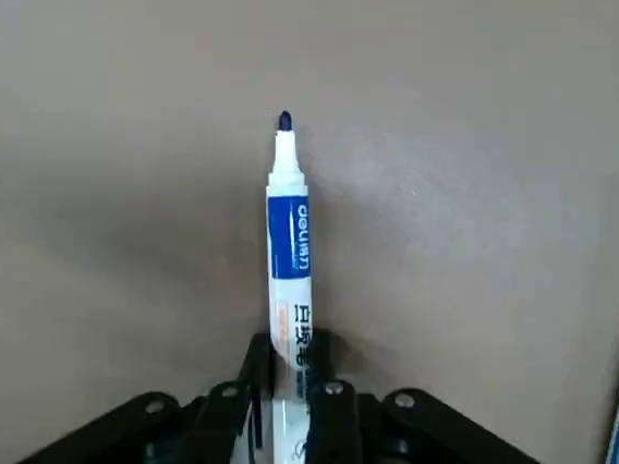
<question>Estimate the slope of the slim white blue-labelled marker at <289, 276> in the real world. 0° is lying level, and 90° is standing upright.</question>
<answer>1 degree</answer>
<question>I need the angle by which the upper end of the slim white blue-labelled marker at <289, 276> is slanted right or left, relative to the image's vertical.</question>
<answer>left by 1 degree</answer>
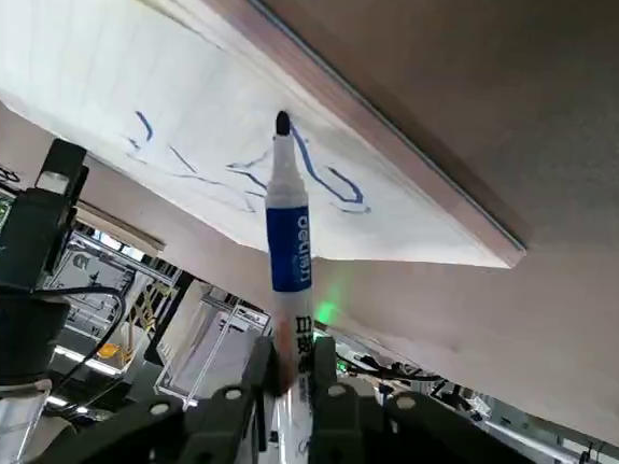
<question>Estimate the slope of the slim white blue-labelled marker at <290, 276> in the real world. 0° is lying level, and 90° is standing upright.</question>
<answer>50 degrees</answer>
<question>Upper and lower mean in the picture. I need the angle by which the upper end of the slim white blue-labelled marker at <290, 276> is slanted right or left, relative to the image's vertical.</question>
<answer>left by 3 degrees</answer>
